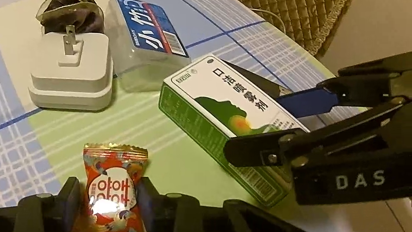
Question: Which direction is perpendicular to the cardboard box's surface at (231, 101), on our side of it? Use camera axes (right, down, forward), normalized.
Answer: x=0.23, y=-0.61, z=-0.76

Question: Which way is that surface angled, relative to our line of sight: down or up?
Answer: Up

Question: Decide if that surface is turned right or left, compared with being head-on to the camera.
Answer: Right

